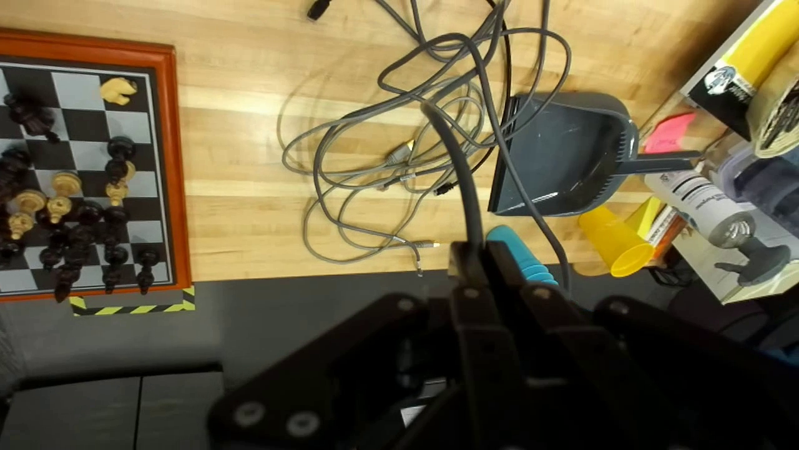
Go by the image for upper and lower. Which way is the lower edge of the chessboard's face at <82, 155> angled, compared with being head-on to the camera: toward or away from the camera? Away from the camera
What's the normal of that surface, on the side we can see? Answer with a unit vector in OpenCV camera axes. (0.31, 0.64, -0.70)
